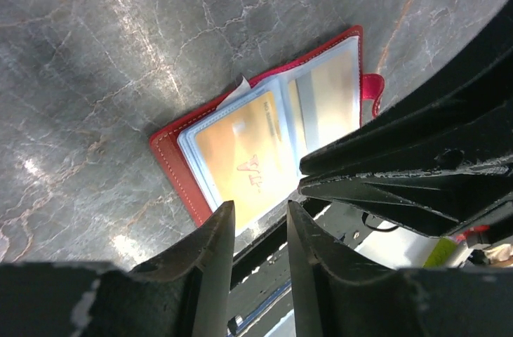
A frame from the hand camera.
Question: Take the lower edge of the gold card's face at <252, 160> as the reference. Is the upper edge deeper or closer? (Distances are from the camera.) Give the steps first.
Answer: Normal (right, down, forward): [0.58, 0.43, -0.70]
Result: closer

